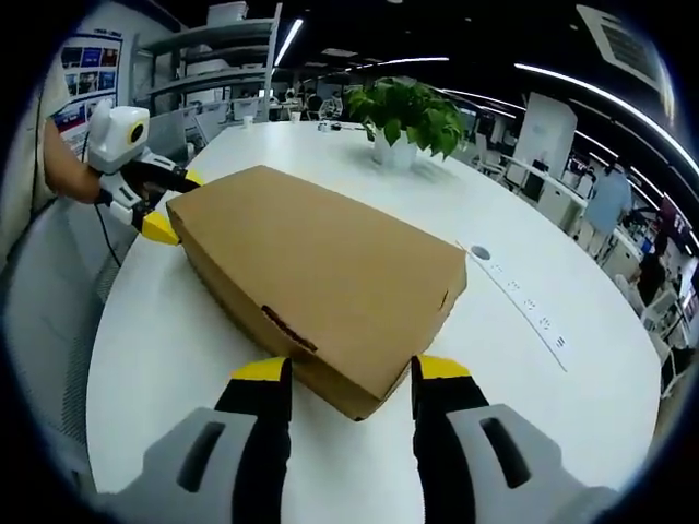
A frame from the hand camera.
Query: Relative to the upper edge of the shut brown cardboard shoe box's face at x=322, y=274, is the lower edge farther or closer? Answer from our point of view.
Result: closer
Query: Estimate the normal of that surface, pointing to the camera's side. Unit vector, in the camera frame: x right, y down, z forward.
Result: (0.09, -0.75, -0.66)
